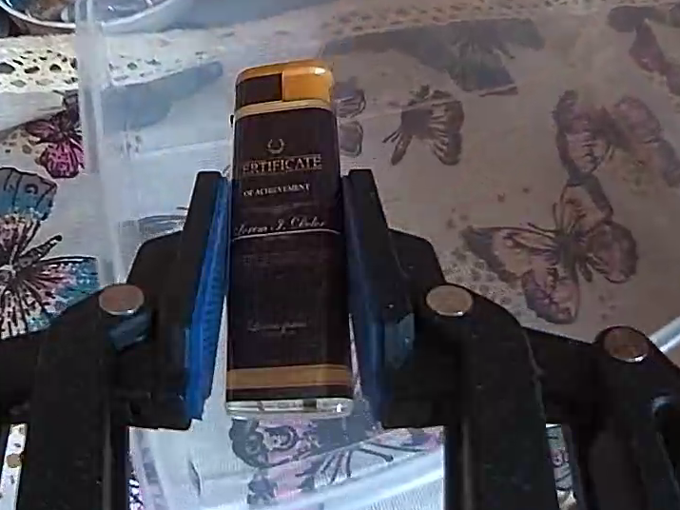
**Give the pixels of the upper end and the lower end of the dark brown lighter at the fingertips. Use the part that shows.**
x=285, y=61 and x=290, y=413

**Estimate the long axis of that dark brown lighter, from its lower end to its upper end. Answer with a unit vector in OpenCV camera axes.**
x=-0.07, y=-0.90, z=0.44

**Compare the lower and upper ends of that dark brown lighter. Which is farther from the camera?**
the upper end

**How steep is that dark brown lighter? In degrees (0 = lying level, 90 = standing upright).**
1°

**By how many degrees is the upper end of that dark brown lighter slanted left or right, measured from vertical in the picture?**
left by 1°

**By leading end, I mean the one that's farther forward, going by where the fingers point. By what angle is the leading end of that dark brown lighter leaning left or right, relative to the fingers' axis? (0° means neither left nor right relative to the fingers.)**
left by 1°

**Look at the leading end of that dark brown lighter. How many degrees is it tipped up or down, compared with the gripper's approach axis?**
up by 28°

